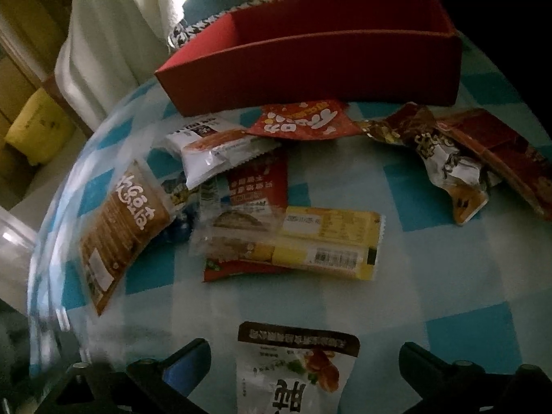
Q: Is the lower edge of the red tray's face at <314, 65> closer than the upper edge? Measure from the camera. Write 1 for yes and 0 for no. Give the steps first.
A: Normal (right, down, forward): [-0.26, 0.80, -0.54]
Result: 0
